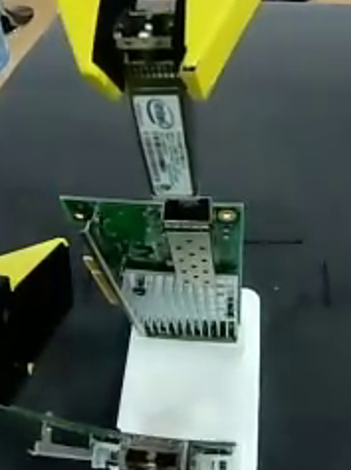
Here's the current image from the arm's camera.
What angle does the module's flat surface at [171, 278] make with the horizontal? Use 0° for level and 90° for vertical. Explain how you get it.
Normal (right, down, forward): x=-0.14, y=0.84, z=-0.53
Up: x=-0.11, y=-0.53, z=-0.84
Result: 89°
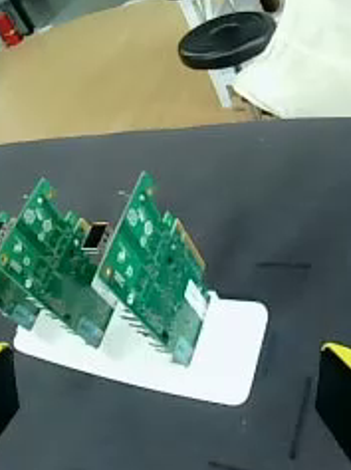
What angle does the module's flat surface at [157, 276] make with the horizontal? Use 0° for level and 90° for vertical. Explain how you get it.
Normal (right, down, forward): x=0.87, y=0.05, z=-0.49
Up: x=-0.37, y=-0.59, z=-0.71
Result: 90°
